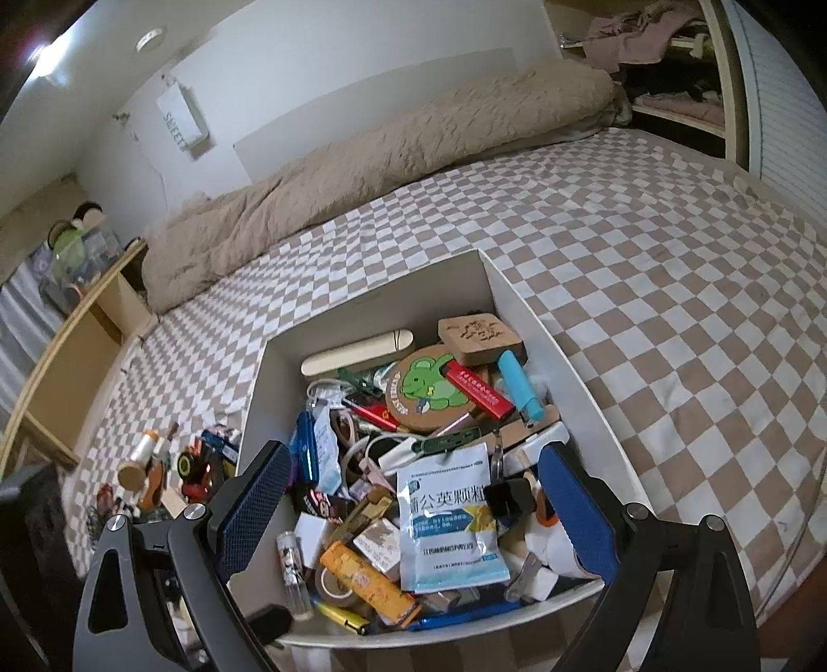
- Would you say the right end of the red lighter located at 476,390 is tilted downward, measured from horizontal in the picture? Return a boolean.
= True
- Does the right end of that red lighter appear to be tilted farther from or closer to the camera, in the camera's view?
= Closer
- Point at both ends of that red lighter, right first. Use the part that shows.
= 509,416 and 444,363
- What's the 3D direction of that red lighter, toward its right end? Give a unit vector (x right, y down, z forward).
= (0.55, 0.42, -0.72)
